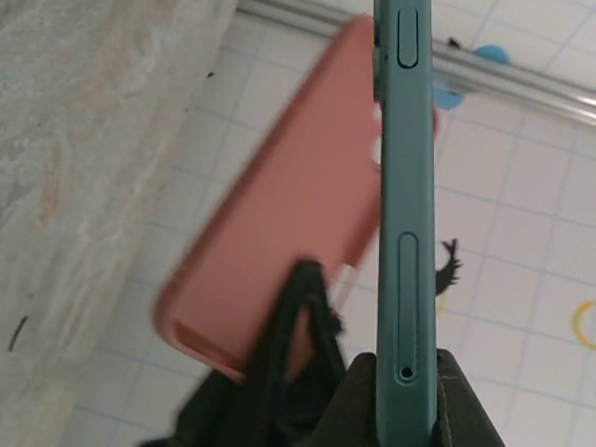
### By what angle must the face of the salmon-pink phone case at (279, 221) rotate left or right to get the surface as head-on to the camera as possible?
turn it left by 43°

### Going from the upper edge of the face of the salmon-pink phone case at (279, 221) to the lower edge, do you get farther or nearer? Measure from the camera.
farther

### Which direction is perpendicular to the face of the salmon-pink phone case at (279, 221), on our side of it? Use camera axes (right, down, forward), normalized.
[0.68, 0.26, -0.69]

